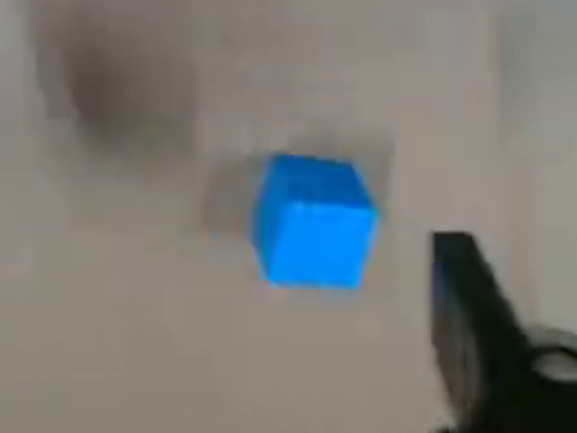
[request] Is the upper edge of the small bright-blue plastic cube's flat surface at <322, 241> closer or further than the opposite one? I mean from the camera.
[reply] closer
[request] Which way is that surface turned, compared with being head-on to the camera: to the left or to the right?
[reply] right
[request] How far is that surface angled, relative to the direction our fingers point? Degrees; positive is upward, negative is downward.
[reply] -12
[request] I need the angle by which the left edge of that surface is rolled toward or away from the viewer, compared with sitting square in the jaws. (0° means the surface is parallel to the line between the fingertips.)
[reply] toward by 6°
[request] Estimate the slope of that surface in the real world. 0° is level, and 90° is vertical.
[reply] 3°
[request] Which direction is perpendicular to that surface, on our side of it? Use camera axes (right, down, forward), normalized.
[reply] (0.13, 0.59, -0.80)
